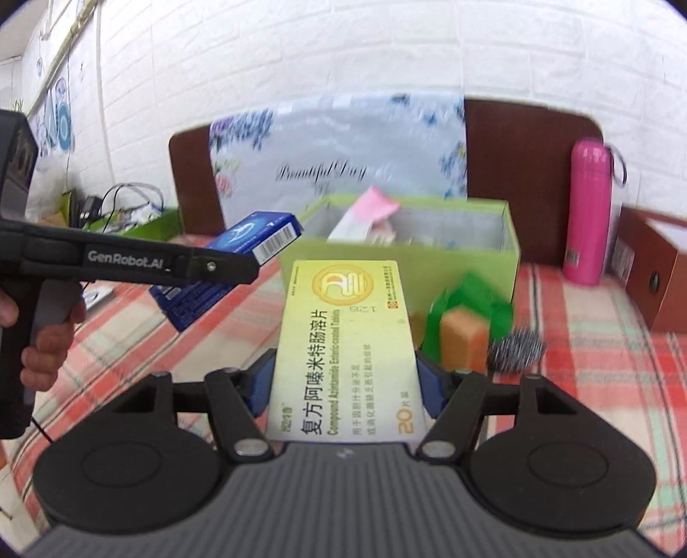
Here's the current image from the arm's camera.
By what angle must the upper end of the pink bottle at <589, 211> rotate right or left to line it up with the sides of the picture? Turn it 3 degrees left.
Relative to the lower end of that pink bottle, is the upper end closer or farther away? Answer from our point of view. Closer.
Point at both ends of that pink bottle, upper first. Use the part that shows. <589, 138> and <581, 284>
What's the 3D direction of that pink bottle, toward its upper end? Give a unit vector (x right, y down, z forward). (-0.11, -0.93, -0.35)
